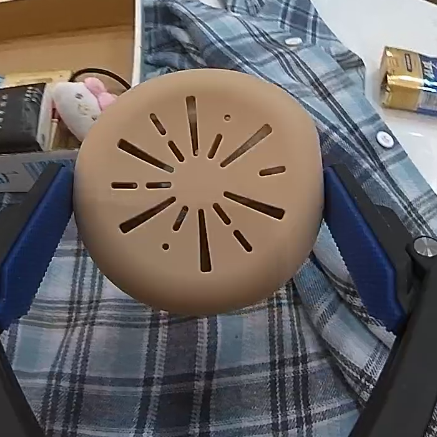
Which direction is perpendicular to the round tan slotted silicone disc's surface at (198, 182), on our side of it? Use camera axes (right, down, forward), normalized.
(-0.01, -0.16, -0.99)
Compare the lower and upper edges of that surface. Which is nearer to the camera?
the lower edge
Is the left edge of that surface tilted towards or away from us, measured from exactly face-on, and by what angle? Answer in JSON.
{"direction": "away", "degrees": 3}
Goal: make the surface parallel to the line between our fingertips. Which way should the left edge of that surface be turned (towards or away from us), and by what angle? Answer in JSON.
{"turn": "towards", "degrees": 4}
